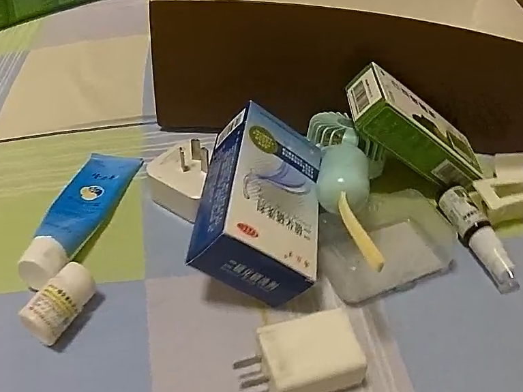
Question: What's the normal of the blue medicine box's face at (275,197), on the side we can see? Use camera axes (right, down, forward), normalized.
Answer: x=0.60, y=-0.52, z=-0.60

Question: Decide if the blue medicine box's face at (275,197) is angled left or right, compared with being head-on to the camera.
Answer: right

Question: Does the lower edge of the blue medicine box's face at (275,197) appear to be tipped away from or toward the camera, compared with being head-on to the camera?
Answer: toward

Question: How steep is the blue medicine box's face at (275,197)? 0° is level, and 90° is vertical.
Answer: 35°

